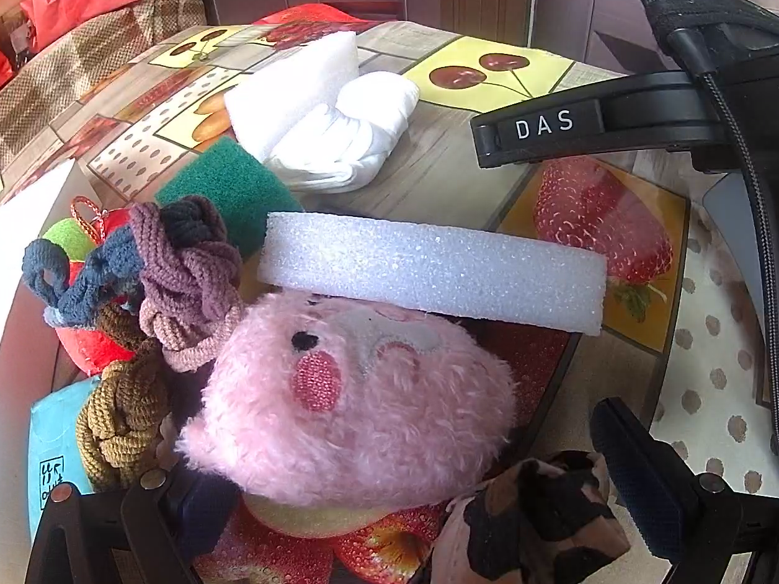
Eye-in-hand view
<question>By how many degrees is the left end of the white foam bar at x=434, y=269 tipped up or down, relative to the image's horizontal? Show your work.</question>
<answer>Ends: left x=261, y=244; right x=606, y=299
Result: 9° up</answer>
